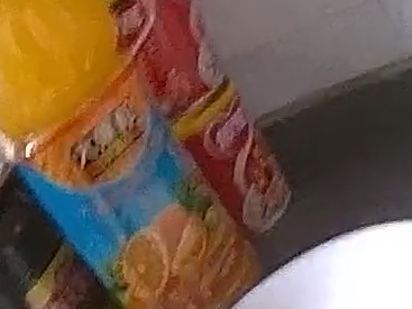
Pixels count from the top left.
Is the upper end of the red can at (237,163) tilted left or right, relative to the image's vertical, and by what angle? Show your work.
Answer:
Ends: upper (200,103); lower (276,223)
Result: left by 33°
